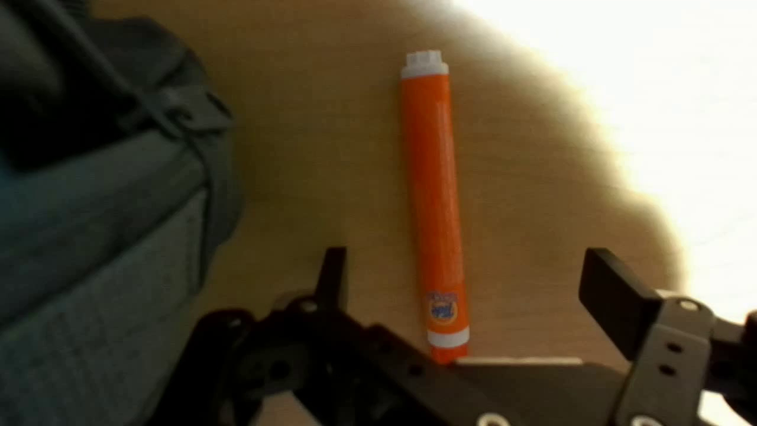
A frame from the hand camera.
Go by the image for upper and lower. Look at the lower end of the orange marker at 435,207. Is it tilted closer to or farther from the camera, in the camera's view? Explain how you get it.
Ends: lower 451,363; upper 418,51
Axis, upper to lower (right, down, forward): [0.13, 0.96, 0.24]
Result: Farther from the camera
